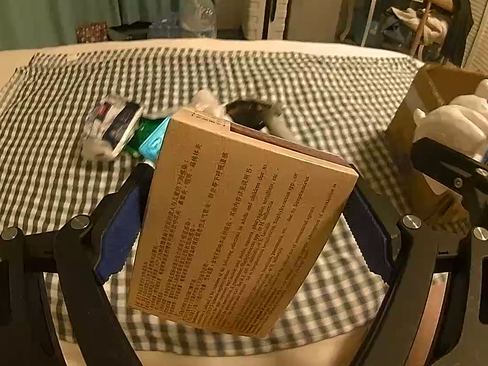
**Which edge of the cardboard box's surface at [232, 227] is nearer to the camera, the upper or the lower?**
Upper

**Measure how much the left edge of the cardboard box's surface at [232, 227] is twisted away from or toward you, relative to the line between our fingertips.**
Toward by 1 degree

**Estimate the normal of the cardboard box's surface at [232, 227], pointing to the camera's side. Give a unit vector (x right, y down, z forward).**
x=0.03, y=0.36, z=-0.93

